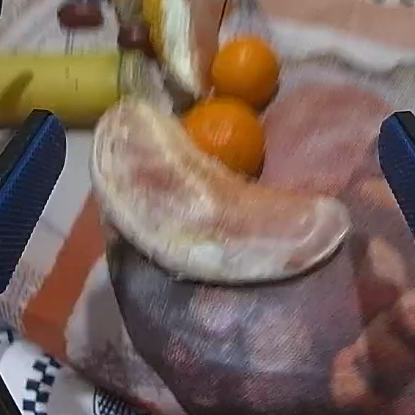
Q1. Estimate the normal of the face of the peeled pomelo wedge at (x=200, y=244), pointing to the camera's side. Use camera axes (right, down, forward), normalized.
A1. (-0.12, -0.11, -0.99)

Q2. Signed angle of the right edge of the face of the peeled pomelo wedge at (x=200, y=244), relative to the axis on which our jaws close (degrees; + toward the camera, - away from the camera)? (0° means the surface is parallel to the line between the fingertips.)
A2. 6

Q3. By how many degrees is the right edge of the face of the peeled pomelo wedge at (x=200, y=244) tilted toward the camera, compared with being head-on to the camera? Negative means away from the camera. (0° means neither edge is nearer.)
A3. 8

